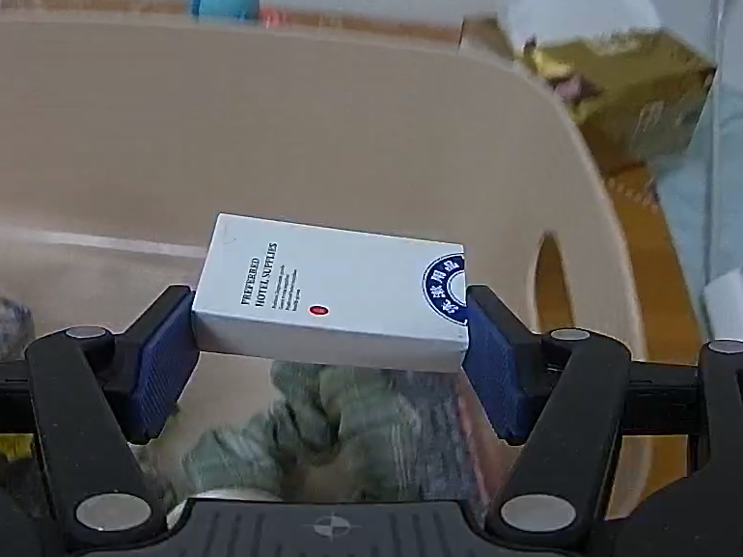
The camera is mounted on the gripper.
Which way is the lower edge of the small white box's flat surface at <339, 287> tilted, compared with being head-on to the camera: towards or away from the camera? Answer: Towards.
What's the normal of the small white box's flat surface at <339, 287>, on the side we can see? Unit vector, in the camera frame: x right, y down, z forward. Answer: x=0.11, y=-0.64, z=-0.76
